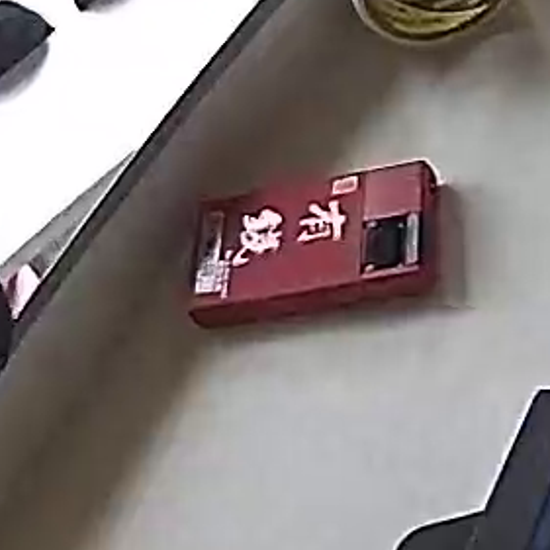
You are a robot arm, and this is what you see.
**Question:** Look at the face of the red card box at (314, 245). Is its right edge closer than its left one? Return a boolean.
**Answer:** True

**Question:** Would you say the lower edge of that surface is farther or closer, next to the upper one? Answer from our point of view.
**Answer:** Closer

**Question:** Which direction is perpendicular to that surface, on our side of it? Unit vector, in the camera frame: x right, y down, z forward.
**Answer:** (-0.46, -0.42, -0.78)

